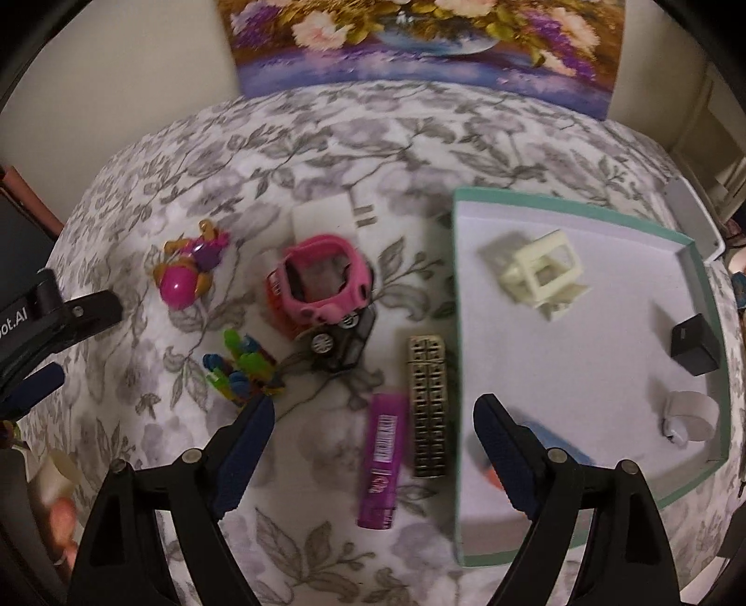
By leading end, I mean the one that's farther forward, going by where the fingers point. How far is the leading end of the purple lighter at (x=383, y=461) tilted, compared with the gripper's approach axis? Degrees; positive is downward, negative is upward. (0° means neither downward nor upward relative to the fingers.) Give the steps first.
Ends: upper (x=392, y=392); lower (x=373, y=529)
Axis, lower to upper (right, down, forward): [0.13, -0.91, 0.39]
Fingers: [-0.01, -0.20, 0.98]
Result: -56
